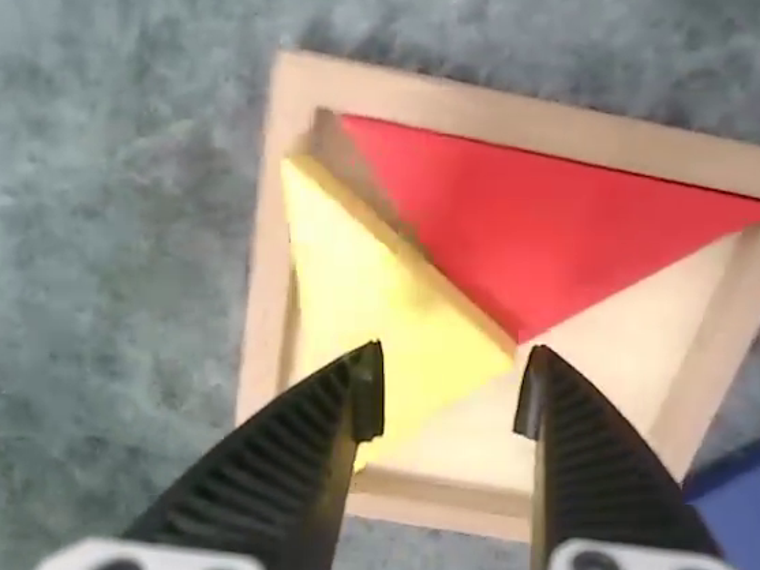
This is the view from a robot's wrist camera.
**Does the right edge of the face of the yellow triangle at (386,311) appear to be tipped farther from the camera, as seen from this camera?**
No.

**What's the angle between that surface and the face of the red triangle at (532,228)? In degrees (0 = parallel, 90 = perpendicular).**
10 deg.

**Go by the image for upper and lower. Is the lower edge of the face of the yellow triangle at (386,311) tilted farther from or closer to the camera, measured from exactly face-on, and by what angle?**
Farther by 32 deg.

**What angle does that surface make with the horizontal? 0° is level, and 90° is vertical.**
8 deg.

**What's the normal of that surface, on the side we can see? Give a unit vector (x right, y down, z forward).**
x=-0.23, y=0.48, z=-0.84

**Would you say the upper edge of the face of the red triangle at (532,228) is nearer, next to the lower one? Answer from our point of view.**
Yes.

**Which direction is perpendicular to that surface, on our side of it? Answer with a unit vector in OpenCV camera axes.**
x=-0.08, y=0.43, z=-0.90

